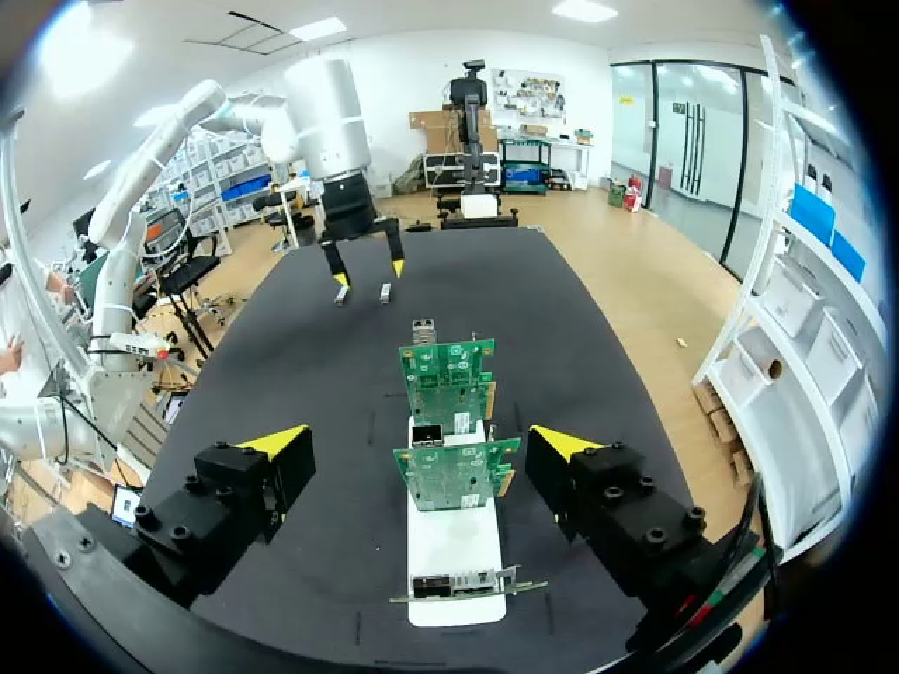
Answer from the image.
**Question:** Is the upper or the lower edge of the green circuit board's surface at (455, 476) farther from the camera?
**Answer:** lower

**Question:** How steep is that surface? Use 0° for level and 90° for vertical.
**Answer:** 89°

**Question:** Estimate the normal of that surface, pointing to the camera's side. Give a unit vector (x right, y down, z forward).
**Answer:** x=0.07, y=0.66, z=-0.75

